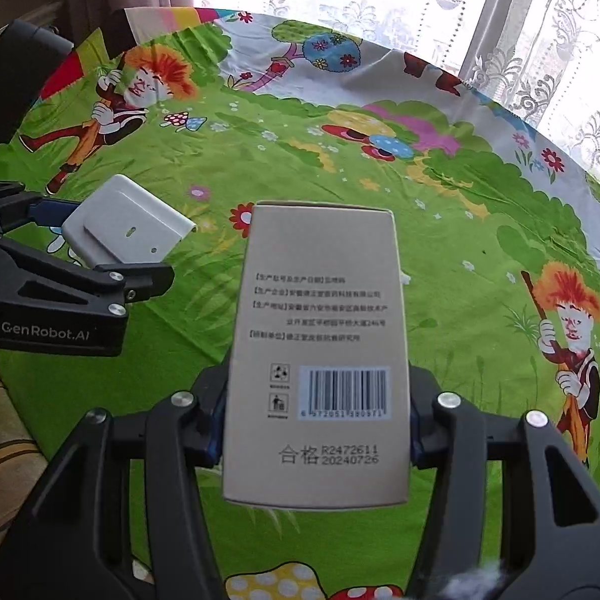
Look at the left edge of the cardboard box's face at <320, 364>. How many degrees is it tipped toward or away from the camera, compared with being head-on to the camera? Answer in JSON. {"direction": "toward", "degrees": 5}
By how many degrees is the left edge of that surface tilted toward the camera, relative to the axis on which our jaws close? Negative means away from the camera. 4
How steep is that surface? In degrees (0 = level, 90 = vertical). 8°
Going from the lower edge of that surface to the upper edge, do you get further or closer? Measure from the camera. further
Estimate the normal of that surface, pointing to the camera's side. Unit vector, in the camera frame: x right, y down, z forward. [0.02, -0.35, -0.94]
